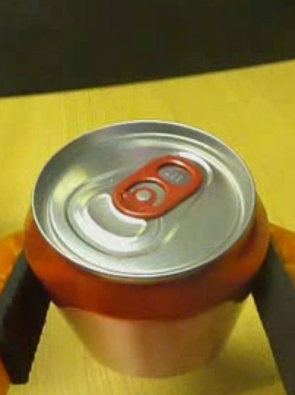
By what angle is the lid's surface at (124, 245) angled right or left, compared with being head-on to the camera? Left by 5°
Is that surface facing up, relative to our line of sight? Yes
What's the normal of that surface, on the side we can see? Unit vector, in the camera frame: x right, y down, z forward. x=-0.04, y=-0.43, z=-0.90
